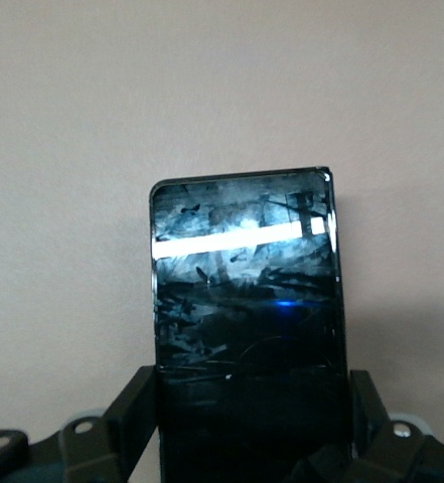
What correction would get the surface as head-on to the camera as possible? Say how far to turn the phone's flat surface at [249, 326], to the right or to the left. turn it to the right by 6°
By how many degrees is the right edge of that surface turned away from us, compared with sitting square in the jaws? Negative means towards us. -2
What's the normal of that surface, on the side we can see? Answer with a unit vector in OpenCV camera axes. x=-0.18, y=-0.09, z=-0.98
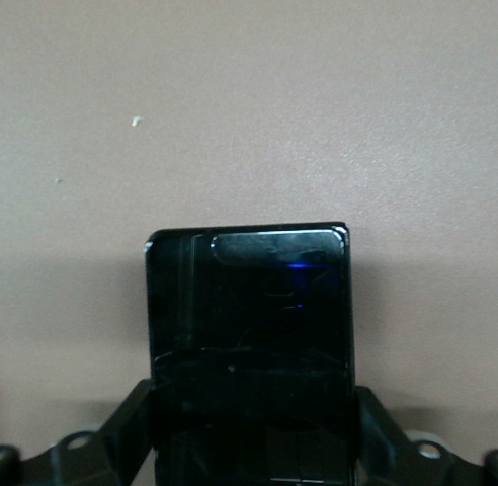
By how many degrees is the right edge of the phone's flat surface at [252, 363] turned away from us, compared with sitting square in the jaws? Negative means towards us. -6
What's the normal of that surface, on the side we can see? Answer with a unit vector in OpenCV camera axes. x=-0.19, y=0.02, z=-0.98
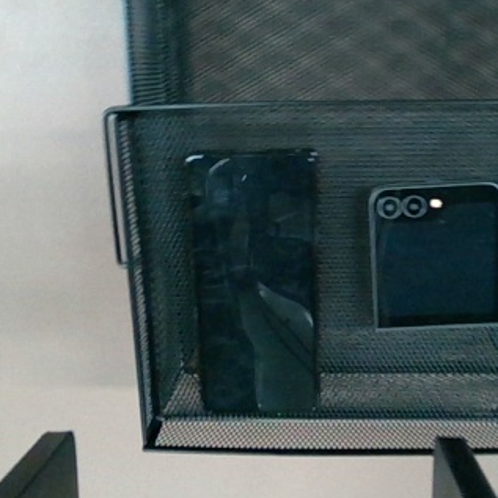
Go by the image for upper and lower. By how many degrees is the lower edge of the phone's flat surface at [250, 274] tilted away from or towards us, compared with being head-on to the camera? away from us by 17°
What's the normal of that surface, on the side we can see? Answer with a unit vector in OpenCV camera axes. x=-0.13, y=0.26, z=-0.96
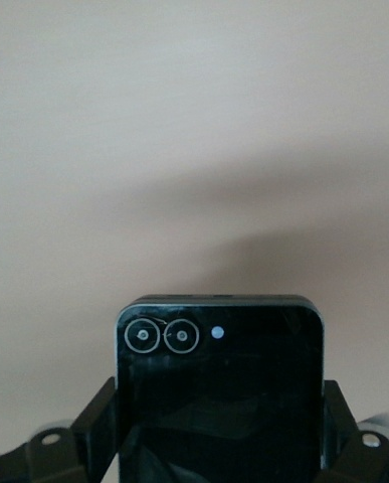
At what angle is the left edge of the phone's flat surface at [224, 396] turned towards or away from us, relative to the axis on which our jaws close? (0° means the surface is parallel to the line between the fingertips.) 0°
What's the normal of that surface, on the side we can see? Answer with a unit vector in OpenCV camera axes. x=-0.13, y=0.03, z=-0.99
